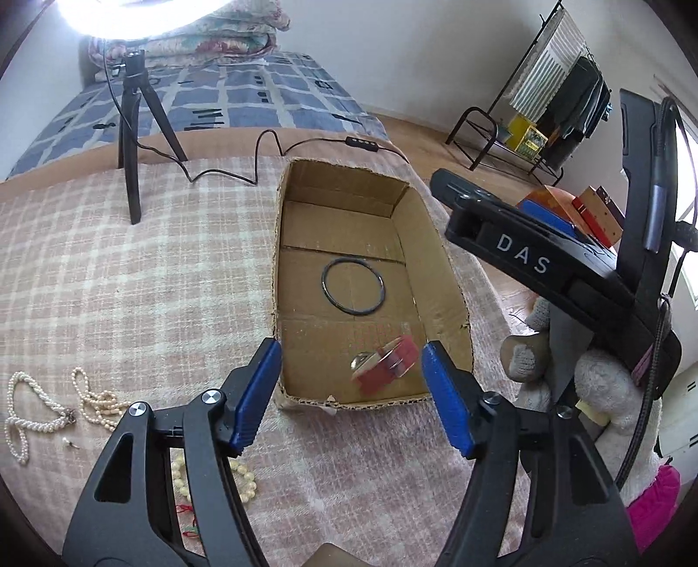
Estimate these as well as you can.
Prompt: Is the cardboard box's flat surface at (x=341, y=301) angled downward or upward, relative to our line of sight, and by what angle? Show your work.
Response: Normal (right, down, forward): (0.33, -0.52, -0.79)
Result: 30 degrees upward

